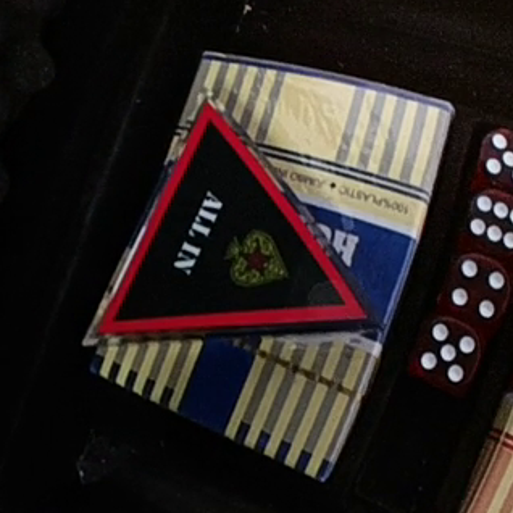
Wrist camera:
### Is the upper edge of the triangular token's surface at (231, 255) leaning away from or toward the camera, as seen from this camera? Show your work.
Normal (right, down, forward): [-0.24, -0.23, -0.94]
Result: Away

